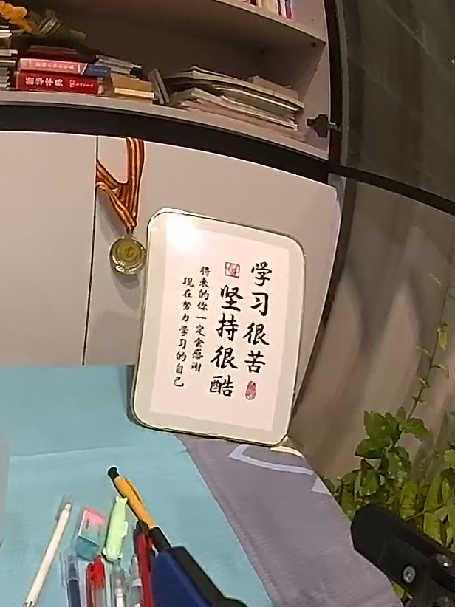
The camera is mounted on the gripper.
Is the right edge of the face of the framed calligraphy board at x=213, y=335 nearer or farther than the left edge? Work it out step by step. Normal (right, down, forward): x=0.29, y=-0.11, z=-0.95
Result: Farther.
